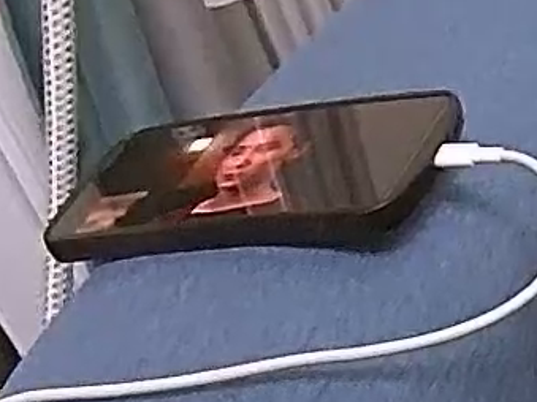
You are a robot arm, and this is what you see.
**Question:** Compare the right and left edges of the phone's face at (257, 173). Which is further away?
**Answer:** left

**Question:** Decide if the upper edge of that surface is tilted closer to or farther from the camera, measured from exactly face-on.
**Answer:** farther

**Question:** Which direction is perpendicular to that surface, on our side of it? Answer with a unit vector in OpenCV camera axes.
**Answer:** [-0.37, -0.80, -0.48]

